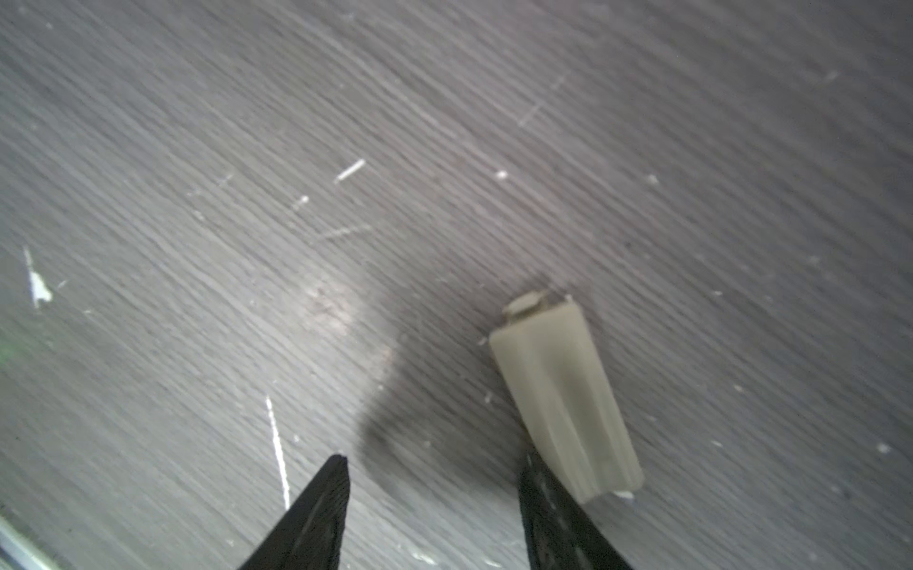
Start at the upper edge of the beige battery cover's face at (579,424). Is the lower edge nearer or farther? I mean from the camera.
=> Farther.
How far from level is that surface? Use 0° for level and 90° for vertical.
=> 3 degrees.
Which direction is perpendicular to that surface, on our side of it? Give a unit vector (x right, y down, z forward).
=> x=-0.04, y=0.17, z=-0.98
